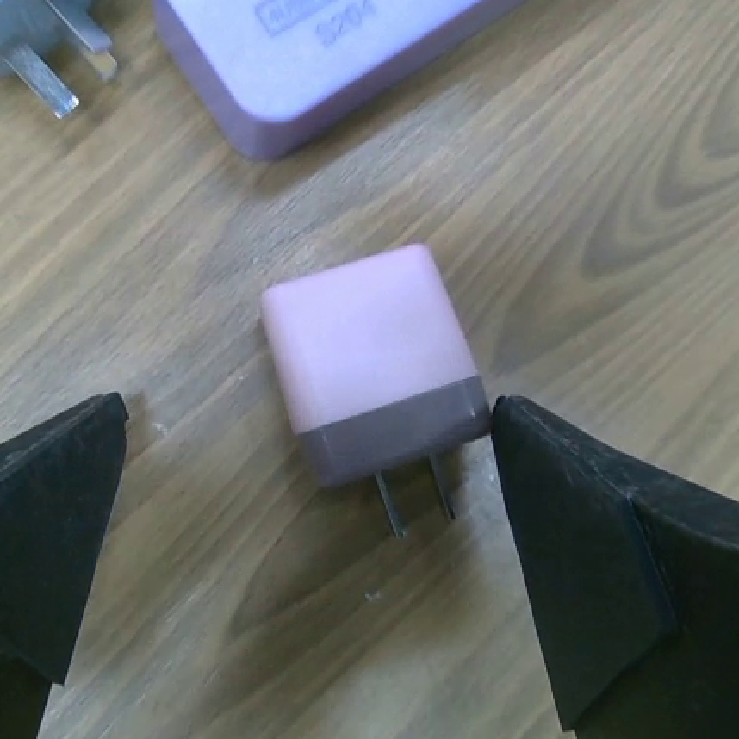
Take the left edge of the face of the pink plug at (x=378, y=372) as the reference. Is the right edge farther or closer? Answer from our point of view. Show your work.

Normal (right, down, forward): (0.14, -0.10, -0.99)
Result: Farther

